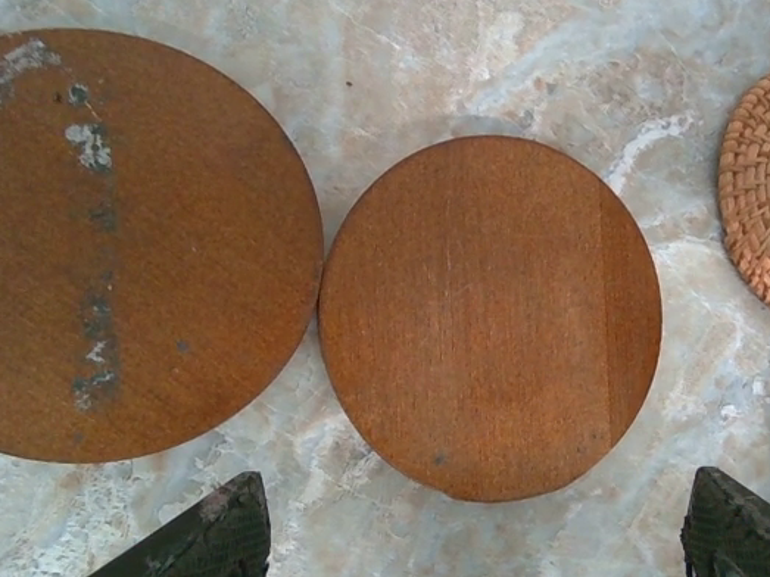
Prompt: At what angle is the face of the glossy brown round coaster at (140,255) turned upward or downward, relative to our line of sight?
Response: up by 7°

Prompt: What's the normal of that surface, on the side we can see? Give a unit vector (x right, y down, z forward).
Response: (0.15, -0.07, -0.99)

